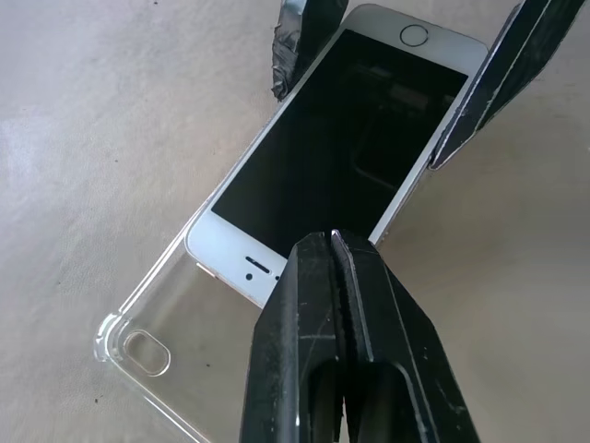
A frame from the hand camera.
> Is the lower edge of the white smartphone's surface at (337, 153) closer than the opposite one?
yes
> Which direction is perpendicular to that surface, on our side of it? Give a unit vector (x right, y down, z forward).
x=-0.12, y=-0.33, z=-0.94
